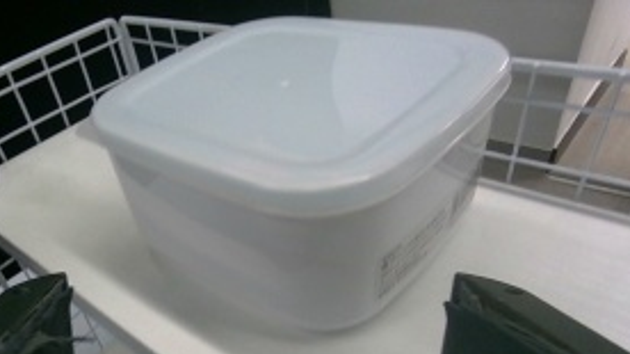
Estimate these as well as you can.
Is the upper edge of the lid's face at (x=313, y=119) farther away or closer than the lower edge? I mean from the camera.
Farther away
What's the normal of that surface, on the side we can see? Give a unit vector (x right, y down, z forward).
[-0.05, -0.83, -0.55]
